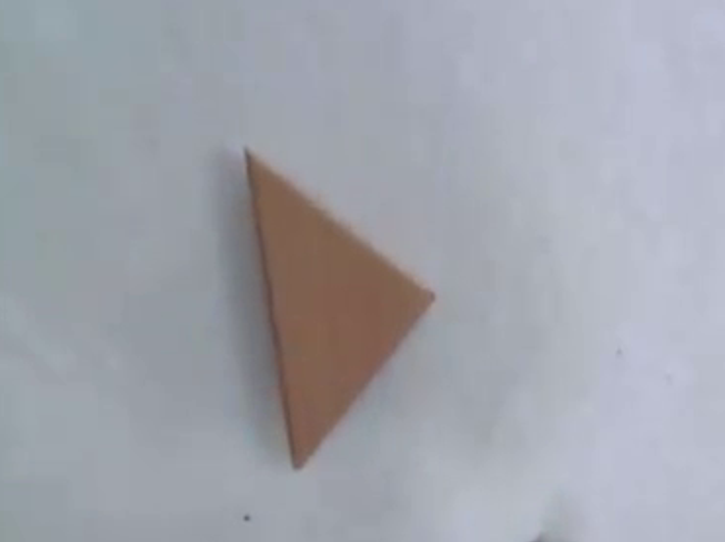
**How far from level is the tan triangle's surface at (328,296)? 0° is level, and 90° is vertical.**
2°

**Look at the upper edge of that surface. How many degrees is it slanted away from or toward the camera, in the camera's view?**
2° away from the camera

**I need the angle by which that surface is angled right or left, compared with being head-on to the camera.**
8° left

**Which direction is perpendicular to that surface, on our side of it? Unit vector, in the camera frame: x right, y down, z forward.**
(-0.10, -0.07, -0.99)

